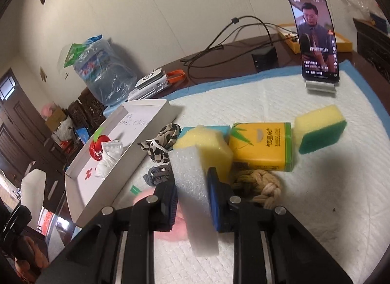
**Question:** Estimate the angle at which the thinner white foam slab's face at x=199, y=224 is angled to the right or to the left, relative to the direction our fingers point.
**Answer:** To the left by 8°

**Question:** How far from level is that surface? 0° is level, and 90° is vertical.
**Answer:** 43°

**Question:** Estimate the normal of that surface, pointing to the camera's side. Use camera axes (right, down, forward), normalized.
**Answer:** x=-0.11, y=-0.03, z=-0.99

